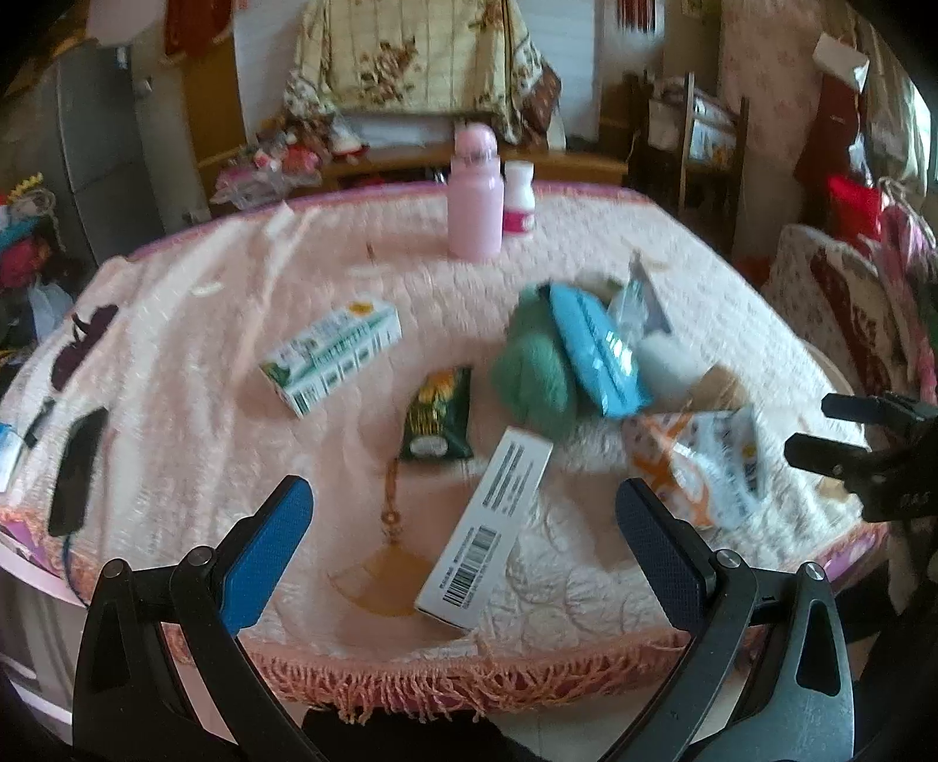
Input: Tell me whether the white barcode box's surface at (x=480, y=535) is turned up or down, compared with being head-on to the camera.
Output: up
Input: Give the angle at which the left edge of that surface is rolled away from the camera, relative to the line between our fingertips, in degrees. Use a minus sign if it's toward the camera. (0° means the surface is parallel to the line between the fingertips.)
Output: -2
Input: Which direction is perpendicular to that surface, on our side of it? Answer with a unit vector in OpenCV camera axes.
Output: [0.05, -0.67, -0.74]
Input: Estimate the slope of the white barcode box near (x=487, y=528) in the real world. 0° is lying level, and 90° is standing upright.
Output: 1°
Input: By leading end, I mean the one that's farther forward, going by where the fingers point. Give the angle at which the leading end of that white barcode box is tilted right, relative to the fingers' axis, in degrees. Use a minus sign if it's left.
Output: 29
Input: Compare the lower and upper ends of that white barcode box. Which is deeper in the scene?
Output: upper
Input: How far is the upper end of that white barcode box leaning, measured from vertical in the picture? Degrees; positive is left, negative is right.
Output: -26
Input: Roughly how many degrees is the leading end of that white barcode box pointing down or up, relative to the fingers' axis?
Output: 32° up
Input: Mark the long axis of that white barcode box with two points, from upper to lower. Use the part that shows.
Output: (x=530, y=433) and (x=440, y=621)
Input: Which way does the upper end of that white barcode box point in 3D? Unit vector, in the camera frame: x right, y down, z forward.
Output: [0.42, -0.66, 0.62]
